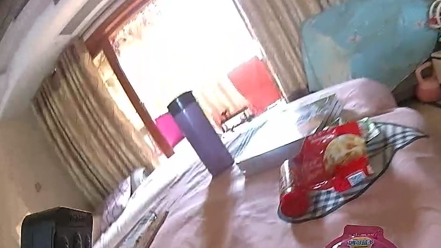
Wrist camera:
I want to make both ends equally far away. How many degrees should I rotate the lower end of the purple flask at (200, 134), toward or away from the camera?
turn it 2° toward the camera

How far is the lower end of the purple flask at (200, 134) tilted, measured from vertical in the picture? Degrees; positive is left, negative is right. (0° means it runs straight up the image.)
-34

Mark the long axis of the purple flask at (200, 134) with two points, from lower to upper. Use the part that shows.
(226, 171) and (175, 97)

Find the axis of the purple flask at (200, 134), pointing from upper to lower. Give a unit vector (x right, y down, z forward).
[0.57, 0.82, 0.05]

